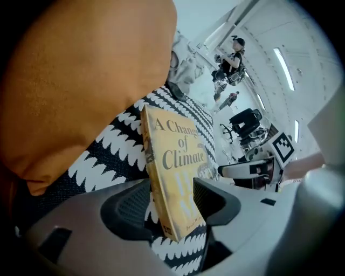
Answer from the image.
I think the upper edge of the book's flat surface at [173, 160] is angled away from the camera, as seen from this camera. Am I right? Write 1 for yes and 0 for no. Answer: 1
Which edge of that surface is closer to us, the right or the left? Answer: Left.
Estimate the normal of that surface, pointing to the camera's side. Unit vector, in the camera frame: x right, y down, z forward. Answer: (0.58, -0.47, -0.67)
